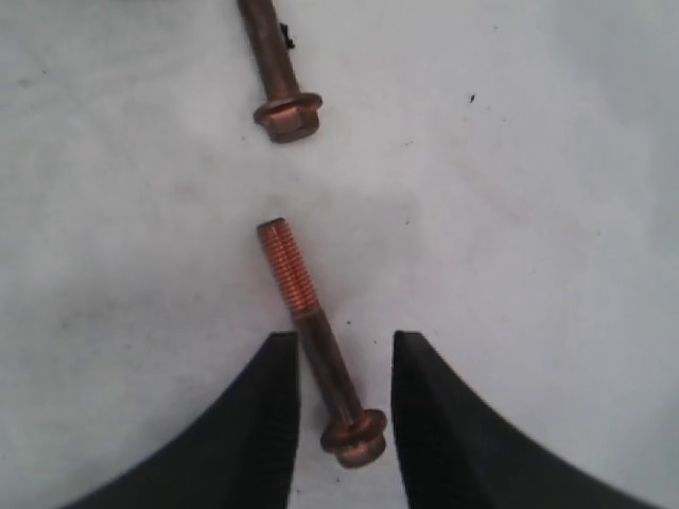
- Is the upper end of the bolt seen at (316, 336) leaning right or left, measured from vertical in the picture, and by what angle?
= left by 22°
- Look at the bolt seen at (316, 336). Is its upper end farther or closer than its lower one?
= closer
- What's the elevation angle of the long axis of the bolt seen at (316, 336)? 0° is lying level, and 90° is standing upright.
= 4°
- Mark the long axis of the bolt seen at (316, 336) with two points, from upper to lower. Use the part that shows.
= (270, 221) and (366, 463)
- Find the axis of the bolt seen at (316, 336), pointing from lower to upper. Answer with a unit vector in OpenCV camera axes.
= [-0.37, -0.93, -0.08]
